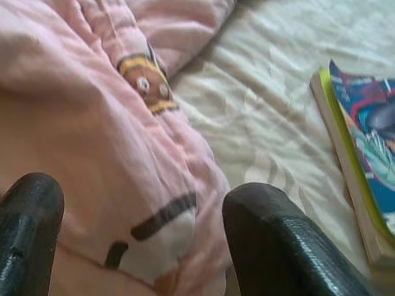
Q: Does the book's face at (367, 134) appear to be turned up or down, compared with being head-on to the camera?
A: up
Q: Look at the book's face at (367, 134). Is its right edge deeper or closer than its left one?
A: deeper
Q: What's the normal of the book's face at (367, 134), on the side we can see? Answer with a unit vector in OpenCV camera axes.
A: [0.33, -0.63, -0.70]
